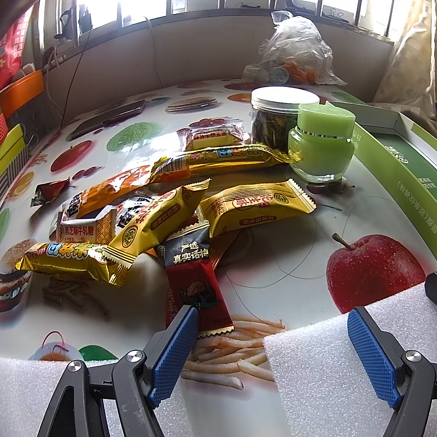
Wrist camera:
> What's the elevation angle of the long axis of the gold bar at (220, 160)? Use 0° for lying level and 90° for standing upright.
1 degree
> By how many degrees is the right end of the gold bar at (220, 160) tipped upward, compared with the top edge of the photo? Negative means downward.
7
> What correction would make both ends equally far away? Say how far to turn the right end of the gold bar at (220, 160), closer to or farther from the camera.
turn it farther from the camera by 2 degrees
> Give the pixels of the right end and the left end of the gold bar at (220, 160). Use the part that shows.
(296, 155) and (146, 173)
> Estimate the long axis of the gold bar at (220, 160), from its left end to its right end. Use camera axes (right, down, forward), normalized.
x=0.99, y=-0.12, z=-0.07
